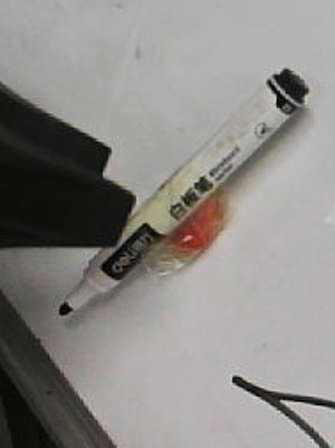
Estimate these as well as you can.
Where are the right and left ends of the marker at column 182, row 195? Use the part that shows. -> column 299, row 78 and column 61, row 314
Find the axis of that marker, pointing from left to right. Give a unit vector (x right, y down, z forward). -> x=0.67, y=-0.67, z=-0.32
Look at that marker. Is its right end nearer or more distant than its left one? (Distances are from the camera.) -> nearer
